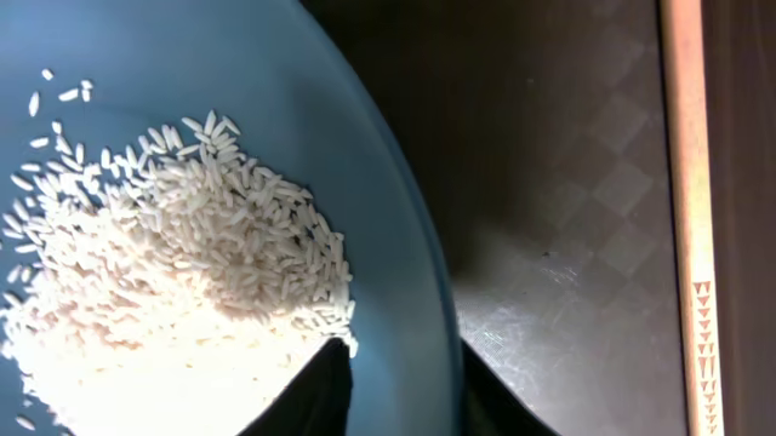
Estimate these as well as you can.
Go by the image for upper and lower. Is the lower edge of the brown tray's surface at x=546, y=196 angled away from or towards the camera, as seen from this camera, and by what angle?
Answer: 9° away
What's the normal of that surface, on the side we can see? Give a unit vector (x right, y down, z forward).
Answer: (-0.08, 0.19, -0.98)
